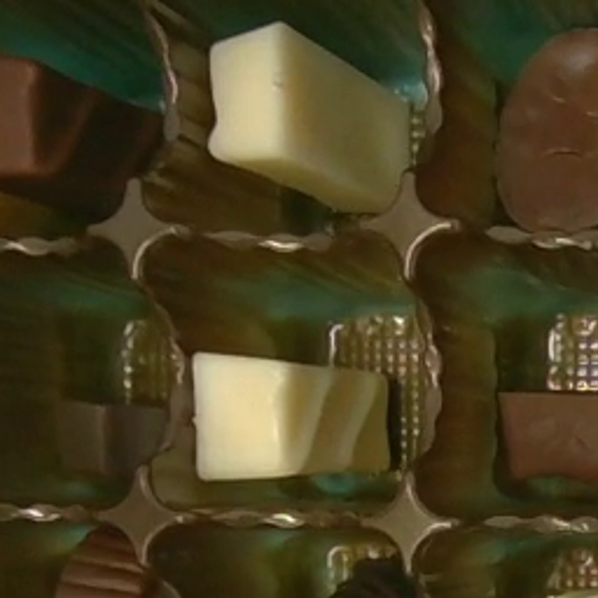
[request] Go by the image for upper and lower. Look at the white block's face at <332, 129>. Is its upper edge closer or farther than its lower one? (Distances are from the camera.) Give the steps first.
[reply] Normal (right, down, forward): [0.66, -0.13, -0.74]
Result: farther
